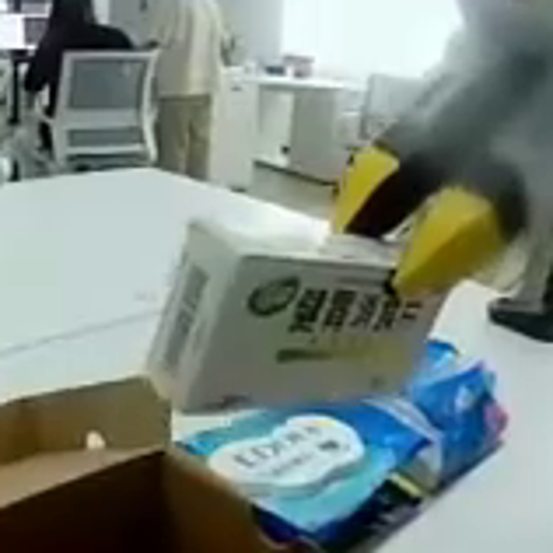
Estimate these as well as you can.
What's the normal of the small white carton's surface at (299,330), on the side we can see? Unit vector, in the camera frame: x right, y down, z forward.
x=0.57, y=0.45, z=-0.68

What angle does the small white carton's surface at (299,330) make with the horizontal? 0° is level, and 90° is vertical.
83 deg

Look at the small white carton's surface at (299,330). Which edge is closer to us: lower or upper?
The upper edge

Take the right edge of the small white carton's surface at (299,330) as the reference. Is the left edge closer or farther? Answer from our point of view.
Closer

